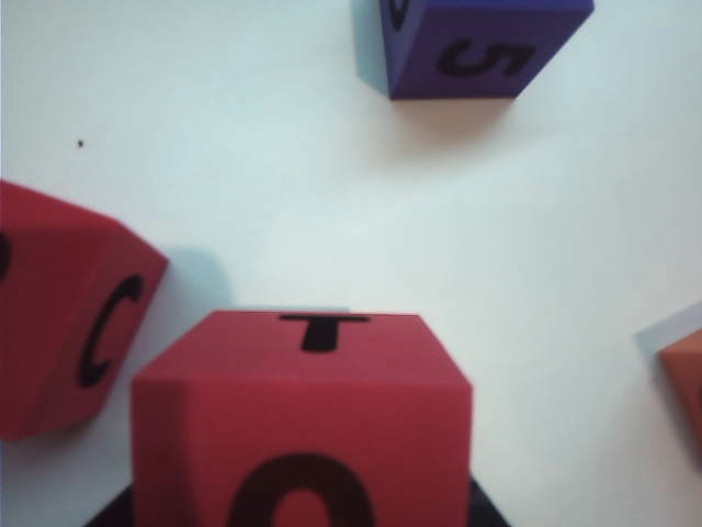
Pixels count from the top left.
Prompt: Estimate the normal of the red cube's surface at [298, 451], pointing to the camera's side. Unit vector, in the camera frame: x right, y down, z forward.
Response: [0.03, 0.08, -1.00]

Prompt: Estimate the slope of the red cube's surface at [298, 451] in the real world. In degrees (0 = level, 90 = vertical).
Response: 15°.

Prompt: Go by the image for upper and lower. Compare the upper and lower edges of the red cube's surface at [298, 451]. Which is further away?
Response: The lower edge.

